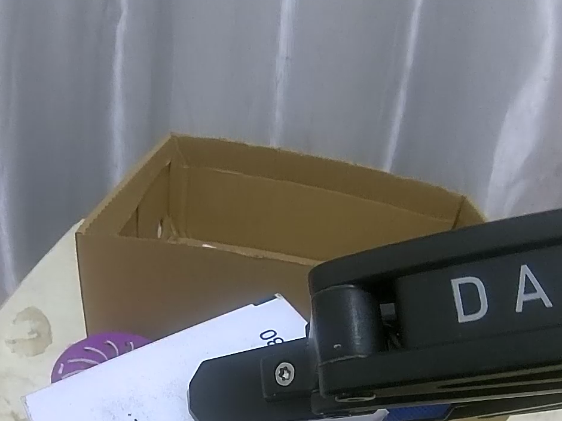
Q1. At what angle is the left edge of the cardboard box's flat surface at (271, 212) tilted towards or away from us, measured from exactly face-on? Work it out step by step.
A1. Normal (right, down, forward): x=0.02, y=0.35, z=-0.93
Result: 0 degrees

